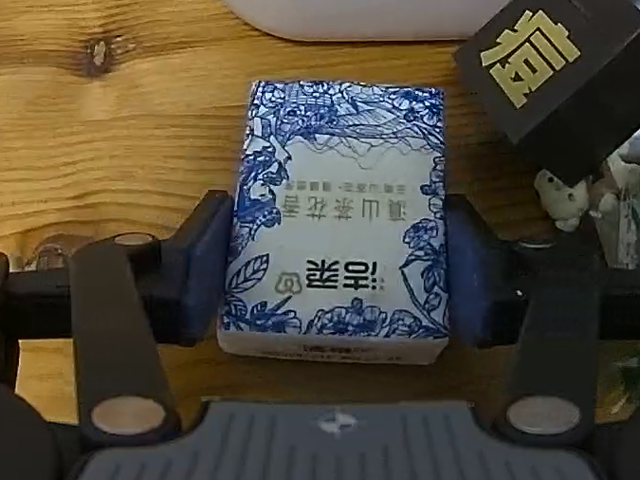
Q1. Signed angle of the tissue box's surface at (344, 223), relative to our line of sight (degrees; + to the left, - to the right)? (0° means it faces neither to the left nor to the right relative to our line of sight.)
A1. 1

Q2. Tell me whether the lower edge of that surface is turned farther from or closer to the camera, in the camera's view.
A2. closer to the camera

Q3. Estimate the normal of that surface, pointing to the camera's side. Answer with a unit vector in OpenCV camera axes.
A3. x=-0.04, y=-0.37, z=-0.93

